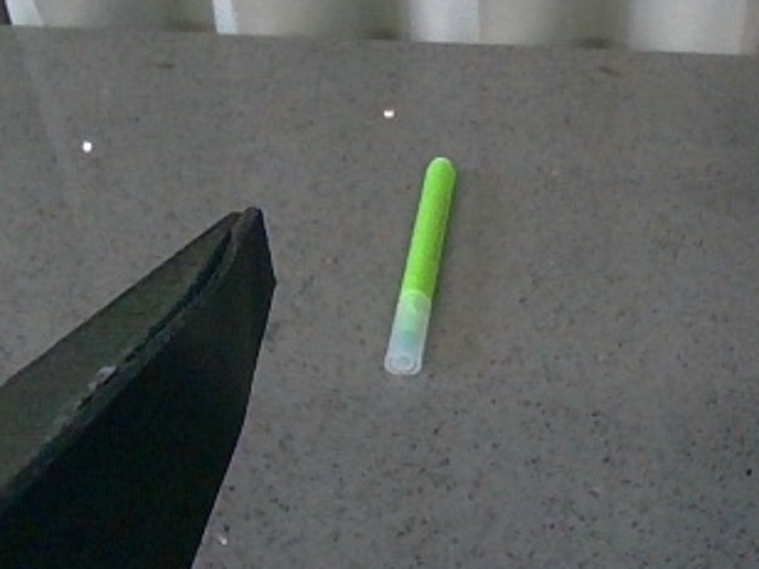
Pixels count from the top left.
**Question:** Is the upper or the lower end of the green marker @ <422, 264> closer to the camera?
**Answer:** The lower end

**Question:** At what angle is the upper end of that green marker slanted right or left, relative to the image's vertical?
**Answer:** 11 deg right

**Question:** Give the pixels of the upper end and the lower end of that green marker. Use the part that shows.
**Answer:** <443, 158> and <400, 374>

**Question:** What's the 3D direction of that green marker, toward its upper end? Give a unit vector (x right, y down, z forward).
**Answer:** [0.16, -0.73, 0.66]

